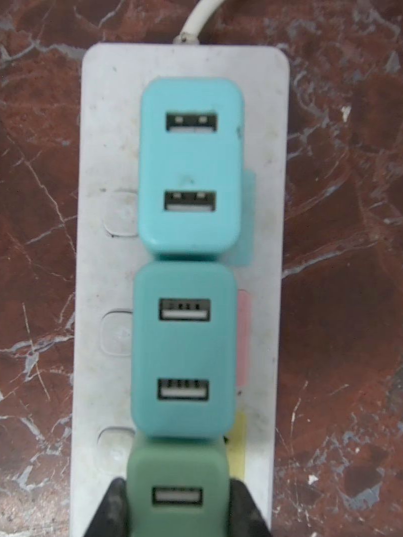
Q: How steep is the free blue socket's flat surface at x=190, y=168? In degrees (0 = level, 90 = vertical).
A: 3 deg
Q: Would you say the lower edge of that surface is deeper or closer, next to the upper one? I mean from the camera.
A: closer
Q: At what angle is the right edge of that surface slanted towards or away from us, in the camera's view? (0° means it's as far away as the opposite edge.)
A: 2 deg away
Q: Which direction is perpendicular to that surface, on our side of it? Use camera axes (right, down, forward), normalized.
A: (0.07, -0.12, -0.99)
